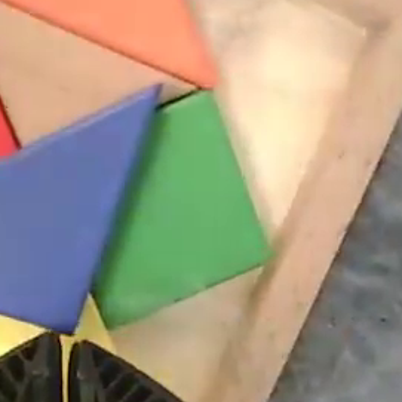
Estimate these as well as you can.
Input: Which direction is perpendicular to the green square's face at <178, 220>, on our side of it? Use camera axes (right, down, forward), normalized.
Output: (0.20, 0.07, -0.98)
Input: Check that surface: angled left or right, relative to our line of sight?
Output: Right.
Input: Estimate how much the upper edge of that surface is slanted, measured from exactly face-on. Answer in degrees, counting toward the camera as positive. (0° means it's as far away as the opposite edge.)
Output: 6
